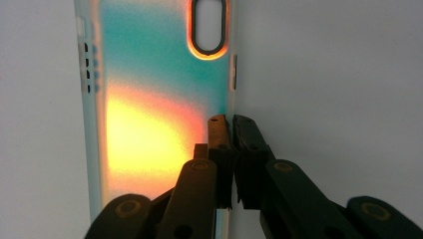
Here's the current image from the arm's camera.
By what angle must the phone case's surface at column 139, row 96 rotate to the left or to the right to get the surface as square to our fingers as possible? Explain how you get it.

Normal (right, down, forward): x=-0.09, y=0.18, z=-0.98
Fingers: x=-0.01, y=-0.31, z=0.95
Result: Turn it to the right by 6°.

